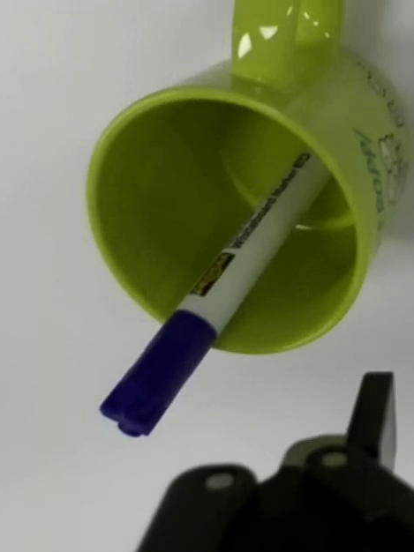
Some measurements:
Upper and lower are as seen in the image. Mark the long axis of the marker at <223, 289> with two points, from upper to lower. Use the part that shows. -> <319, 159> and <119, 430>
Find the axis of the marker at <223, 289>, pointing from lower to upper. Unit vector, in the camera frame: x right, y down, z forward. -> x=0.51, y=-0.71, z=0.48
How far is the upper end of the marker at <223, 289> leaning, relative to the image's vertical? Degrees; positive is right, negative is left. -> 36
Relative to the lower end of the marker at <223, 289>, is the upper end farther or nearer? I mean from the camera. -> farther
